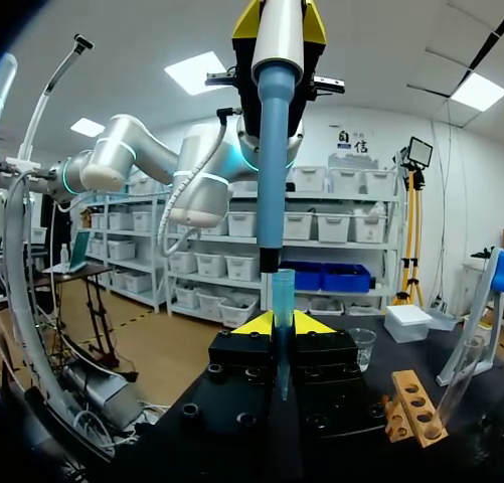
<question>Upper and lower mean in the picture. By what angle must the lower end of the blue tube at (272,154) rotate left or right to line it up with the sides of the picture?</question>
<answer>Turn it 2 deg right</answer>
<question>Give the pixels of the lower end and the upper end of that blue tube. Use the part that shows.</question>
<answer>(270,248) and (276,62)</answer>
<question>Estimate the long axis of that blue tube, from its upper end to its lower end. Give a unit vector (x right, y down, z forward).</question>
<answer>[-0.01, 1.00, 0.07]</answer>
